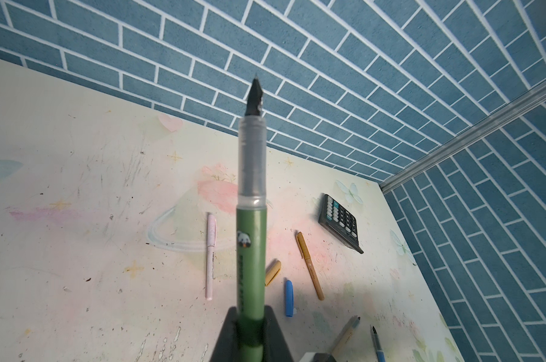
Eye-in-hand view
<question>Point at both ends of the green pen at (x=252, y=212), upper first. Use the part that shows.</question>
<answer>(x=253, y=77) and (x=250, y=361)</answer>
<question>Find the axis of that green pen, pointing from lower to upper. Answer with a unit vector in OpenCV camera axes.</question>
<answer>[0.01, -1.00, 0.01]</answer>
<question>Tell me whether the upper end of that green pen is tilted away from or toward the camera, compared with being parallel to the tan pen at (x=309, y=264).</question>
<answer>toward</answer>
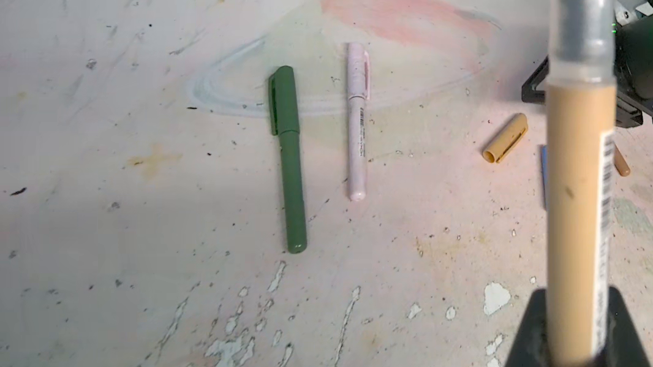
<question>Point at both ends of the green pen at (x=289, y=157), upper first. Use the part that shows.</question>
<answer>(x=279, y=66) and (x=299, y=252)</answer>
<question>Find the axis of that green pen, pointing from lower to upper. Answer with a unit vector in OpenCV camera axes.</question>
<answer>[-0.18, -0.87, 0.47]</answer>
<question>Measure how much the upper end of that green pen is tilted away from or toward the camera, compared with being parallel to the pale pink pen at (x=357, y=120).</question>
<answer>0°</answer>
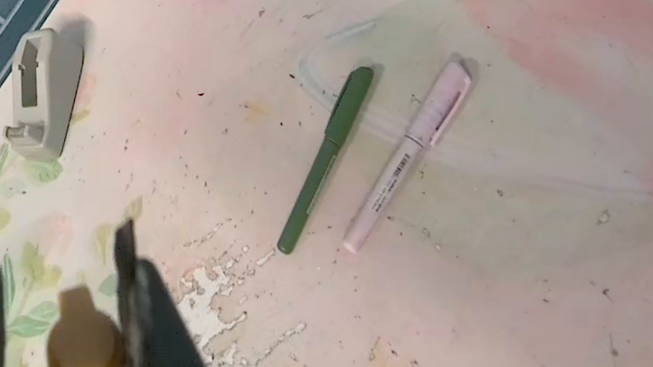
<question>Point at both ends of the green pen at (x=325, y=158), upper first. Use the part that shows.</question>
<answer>(x=365, y=65) and (x=283, y=253)</answer>
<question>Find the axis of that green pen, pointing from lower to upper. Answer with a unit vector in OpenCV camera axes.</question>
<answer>[0.45, -0.89, 0.11]</answer>
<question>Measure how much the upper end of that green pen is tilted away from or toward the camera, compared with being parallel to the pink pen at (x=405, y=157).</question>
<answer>3° away</answer>
